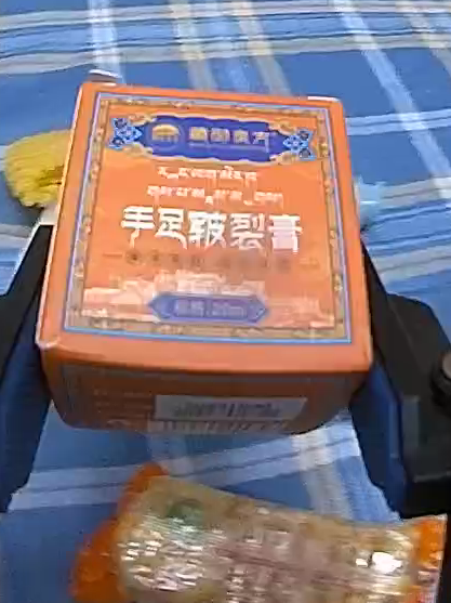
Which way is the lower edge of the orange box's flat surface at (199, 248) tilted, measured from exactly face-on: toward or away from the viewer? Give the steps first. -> Normal (right, down, forward): (0.04, -0.35, -0.94)
Result: Toward
